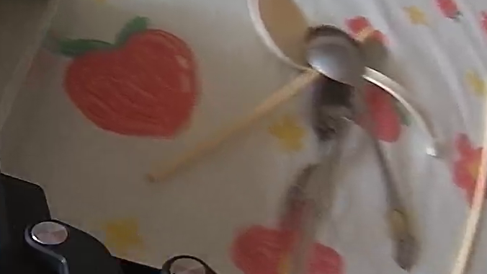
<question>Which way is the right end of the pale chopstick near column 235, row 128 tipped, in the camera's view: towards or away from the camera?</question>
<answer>away</answer>
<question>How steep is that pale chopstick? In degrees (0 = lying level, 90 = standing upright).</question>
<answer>1°</answer>
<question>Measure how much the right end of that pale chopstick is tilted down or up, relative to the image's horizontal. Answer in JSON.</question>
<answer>{"direction": "up", "degrees": 33}</answer>
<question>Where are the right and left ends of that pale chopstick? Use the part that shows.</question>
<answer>column 316, row 69 and column 148, row 180</answer>
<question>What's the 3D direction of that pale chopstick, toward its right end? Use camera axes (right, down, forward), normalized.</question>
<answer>(0.72, -0.44, 0.53)</answer>
